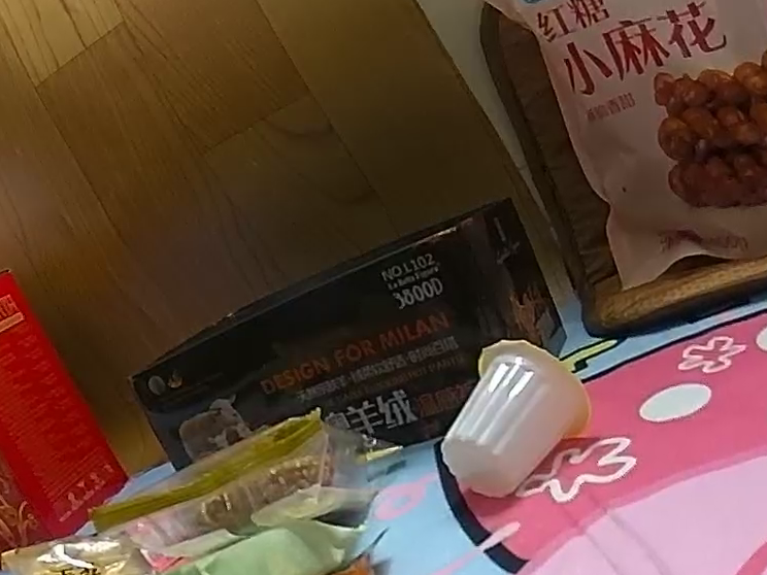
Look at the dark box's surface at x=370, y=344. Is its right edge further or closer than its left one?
Closer
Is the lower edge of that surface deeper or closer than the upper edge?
Deeper
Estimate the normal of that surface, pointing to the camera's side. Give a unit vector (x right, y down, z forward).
[-0.26, 0.18, -0.95]
